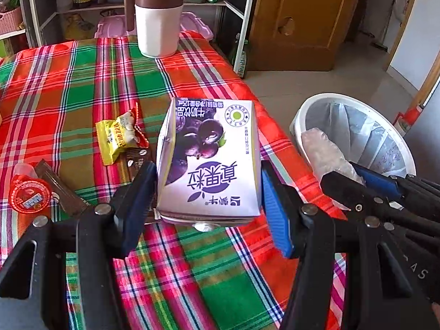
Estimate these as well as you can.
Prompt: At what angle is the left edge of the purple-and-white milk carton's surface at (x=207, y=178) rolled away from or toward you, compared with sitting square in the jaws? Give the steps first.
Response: Normal (right, down, forward): x=0.08, y=-0.44, z=-0.89
Line between the fingertips: x=1.00, y=-0.01, z=0.08
Result: 0°

